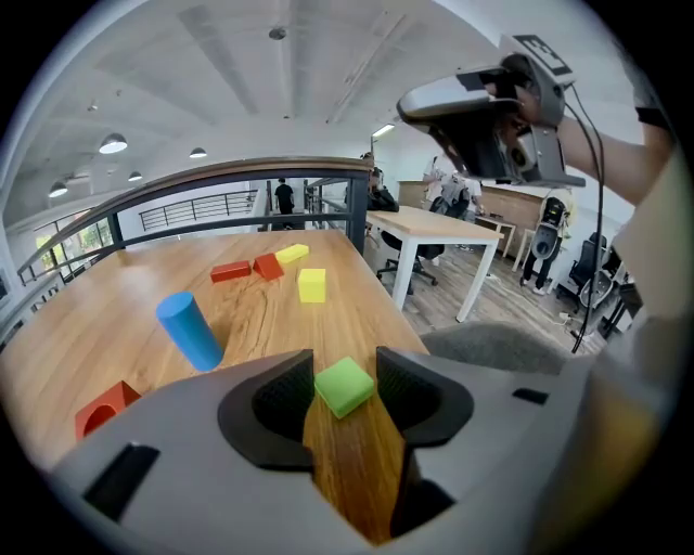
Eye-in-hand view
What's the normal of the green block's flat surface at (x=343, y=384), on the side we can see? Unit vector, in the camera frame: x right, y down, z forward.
(0.03, -0.85, -0.53)

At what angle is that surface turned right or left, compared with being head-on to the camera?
1° right

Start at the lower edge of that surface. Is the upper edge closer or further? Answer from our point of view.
further

